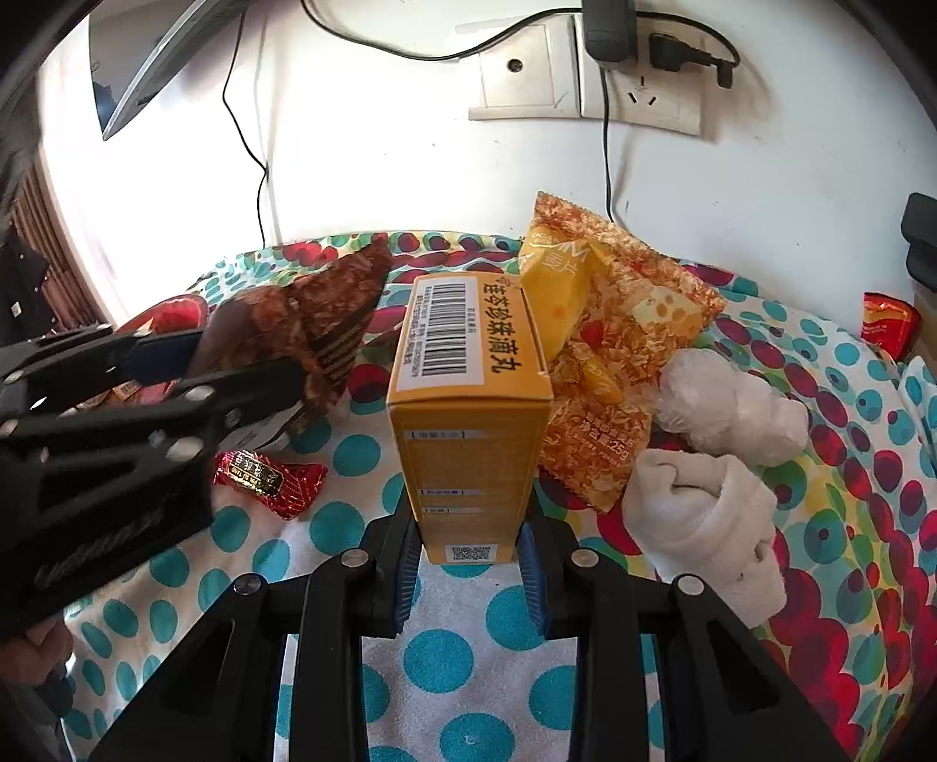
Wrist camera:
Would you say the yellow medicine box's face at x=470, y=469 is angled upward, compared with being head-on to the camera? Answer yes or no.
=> no
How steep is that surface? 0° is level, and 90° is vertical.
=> 87°
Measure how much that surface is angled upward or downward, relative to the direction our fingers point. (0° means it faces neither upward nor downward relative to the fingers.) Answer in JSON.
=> {"direction": "down", "degrees": 30}
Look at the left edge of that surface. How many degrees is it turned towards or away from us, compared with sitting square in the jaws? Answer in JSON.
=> {"direction": "none", "degrees": 0}
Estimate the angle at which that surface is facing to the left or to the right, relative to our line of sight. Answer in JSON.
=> {"direction": "right", "degrees": 1}
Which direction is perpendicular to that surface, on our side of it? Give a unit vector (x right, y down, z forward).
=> (0.00, 0.67, -0.74)
